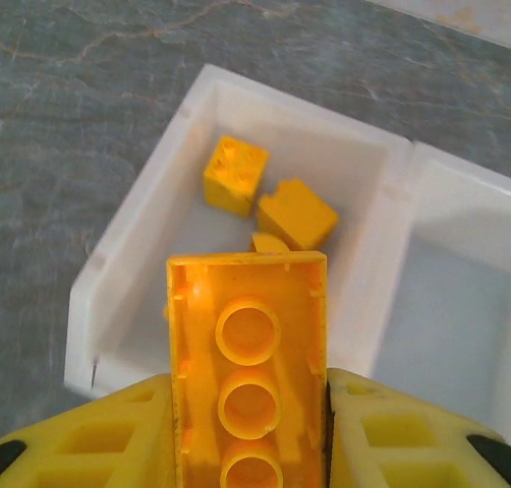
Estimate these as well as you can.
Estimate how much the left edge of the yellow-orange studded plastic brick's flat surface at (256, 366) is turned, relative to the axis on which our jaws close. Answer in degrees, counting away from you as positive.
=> -1
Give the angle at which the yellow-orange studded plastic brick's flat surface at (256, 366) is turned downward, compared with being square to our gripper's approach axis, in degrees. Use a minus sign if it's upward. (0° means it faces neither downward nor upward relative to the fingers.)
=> -26
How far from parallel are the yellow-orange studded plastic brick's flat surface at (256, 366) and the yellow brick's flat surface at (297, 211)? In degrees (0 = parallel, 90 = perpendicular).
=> 24 degrees.
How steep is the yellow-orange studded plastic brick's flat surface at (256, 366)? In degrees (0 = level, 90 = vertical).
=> 21 degrees.
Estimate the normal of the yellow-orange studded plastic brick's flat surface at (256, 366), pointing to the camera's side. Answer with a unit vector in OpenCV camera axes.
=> [0.01, -0.01, -1.00]
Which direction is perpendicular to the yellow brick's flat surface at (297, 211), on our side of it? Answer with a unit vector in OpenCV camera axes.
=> [0.04, -0.42, -0.91]
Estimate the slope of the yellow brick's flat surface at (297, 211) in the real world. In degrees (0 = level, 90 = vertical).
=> 5 degrees.
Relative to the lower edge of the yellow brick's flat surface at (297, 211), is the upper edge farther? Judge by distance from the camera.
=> Yes.
